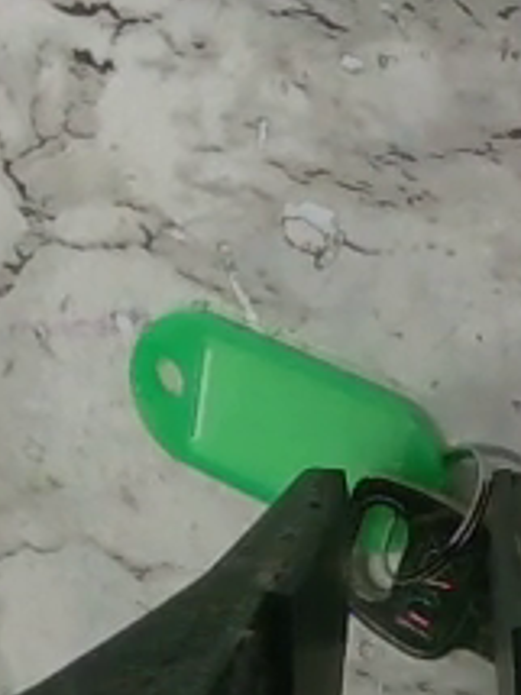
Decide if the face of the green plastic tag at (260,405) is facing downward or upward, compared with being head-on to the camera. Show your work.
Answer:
Normal (right, down, forward): x=-0.62, y=0.14, z=-0.78
Result: down
